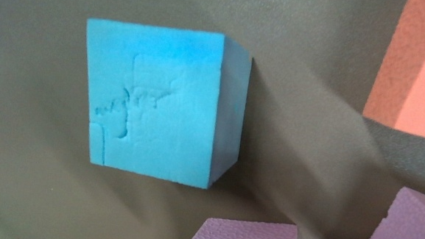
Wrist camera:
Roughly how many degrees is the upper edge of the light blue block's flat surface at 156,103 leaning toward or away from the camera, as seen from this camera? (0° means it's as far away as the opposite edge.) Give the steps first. Normal (right, down, forward): [-0.31, 0.09, -0.95]
Result: 3° toward the camera.
